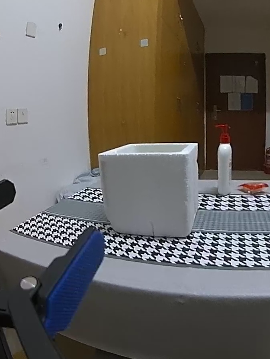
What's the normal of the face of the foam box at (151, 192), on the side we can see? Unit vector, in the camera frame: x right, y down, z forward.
x=-0.33, y=0.24, z=-0.91
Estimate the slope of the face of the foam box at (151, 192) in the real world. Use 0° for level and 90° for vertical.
89 deg
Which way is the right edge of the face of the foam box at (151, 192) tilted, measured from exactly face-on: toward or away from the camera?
Toward
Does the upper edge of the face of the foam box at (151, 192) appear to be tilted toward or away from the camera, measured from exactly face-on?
Toward
